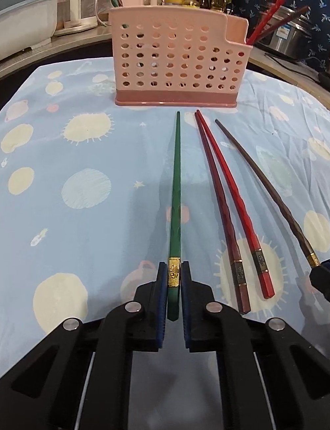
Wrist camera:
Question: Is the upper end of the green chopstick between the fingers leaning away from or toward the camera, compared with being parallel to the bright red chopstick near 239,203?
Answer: away from the camera

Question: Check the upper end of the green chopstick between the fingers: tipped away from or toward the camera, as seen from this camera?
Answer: away from the camera

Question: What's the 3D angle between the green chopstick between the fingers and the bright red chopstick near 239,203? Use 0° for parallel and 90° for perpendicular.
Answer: 13 deg

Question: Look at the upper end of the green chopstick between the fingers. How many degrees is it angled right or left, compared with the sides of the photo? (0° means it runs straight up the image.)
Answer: 2 deg right

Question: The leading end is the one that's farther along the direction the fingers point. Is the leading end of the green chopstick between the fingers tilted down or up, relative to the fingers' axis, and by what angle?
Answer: 37 deg up

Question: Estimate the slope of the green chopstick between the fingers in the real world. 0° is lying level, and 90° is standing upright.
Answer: 7 deg

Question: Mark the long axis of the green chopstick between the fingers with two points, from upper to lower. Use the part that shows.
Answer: 178,111 and 172,321

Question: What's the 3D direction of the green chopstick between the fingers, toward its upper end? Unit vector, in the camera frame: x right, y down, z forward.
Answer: (0.06, -0.79, 0.61)

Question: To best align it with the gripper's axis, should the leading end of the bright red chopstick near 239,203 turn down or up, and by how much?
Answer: turn it 44 deg down

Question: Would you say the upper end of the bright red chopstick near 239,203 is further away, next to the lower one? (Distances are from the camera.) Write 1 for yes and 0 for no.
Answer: 1

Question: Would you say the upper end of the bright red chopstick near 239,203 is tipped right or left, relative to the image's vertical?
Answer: left

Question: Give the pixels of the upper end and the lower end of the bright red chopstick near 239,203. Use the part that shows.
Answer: 198,111 and 270,298

